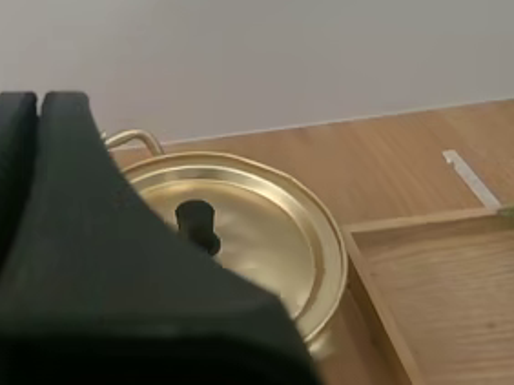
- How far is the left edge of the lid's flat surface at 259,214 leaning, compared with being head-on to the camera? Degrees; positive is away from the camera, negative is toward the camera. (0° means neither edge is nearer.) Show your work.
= Normal (right, down, forward): [0.03, -0.77, -0.63]
Result: -3
